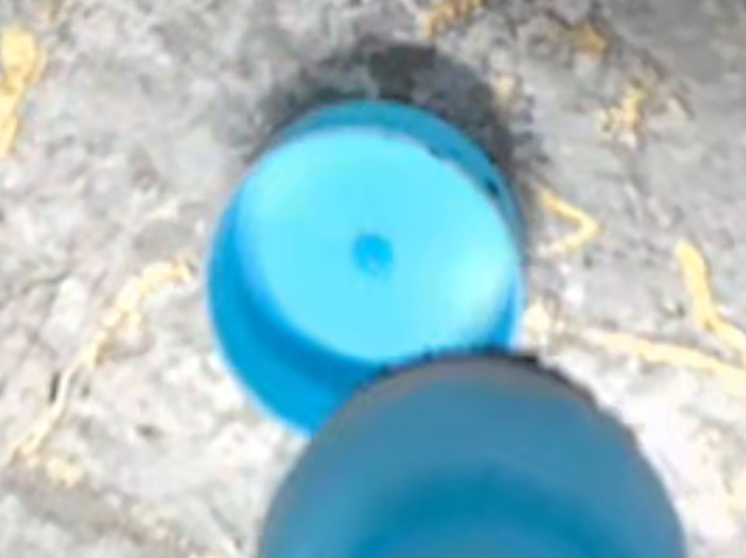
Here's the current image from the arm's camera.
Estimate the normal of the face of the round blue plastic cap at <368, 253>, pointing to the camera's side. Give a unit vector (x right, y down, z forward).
[-0.11, 0.48, -0.87]
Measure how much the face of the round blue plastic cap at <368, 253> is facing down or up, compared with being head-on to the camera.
down by 28°
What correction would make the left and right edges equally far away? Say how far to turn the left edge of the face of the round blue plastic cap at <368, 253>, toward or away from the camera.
turn it toward the camera by 7°
